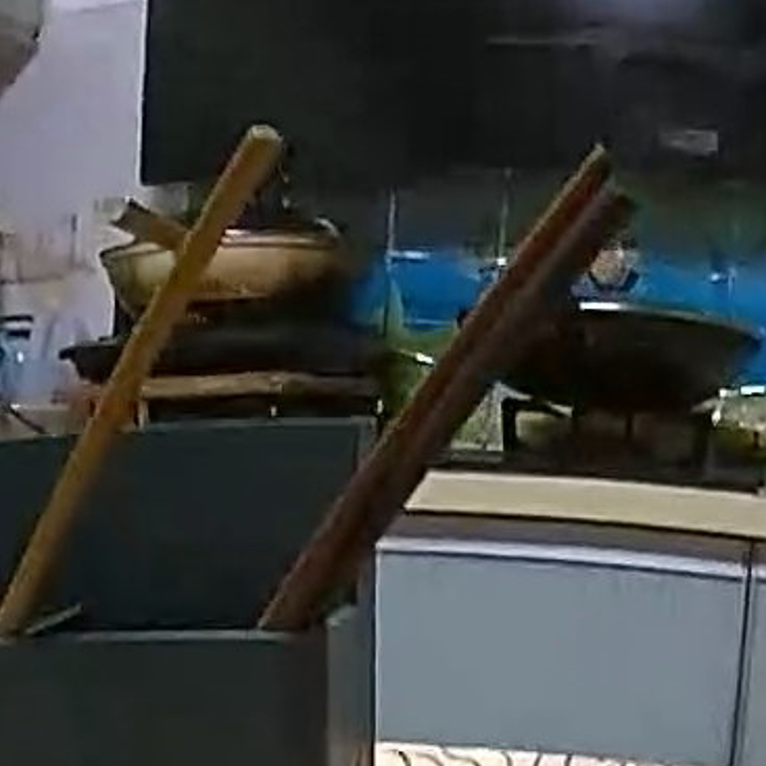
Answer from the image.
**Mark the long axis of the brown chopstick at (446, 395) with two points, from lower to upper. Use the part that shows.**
(279, 639) and (624, 165)

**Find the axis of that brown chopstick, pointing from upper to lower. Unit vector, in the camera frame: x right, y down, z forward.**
(-0.53, 0.83, 0.19)

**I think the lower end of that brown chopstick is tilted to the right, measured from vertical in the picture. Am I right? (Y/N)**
N

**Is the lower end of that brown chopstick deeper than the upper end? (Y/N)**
Y

